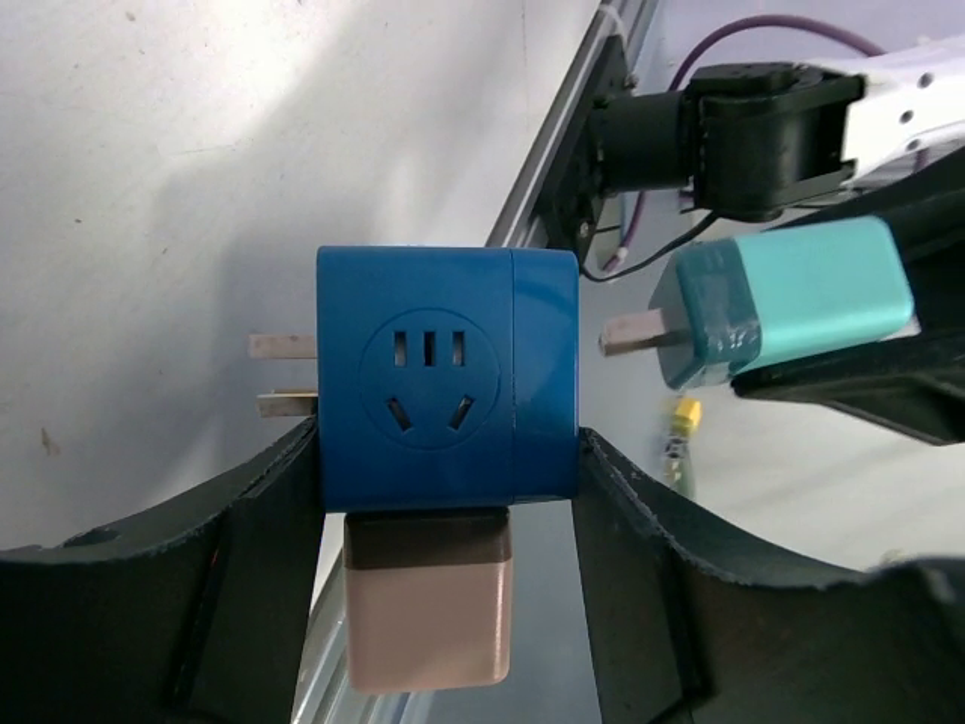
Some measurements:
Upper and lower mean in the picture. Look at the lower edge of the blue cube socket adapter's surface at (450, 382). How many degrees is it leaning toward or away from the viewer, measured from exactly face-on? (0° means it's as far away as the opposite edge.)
Away by 2°
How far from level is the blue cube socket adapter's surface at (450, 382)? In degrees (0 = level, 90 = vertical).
53°
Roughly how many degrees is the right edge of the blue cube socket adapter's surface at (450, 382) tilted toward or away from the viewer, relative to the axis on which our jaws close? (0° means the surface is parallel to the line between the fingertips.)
Away by 9°
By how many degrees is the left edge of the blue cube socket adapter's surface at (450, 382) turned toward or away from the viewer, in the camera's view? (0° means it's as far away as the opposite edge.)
Toward by 6°
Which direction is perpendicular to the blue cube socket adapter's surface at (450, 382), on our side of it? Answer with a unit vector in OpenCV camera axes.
[0.16, -0.01, -0.99]
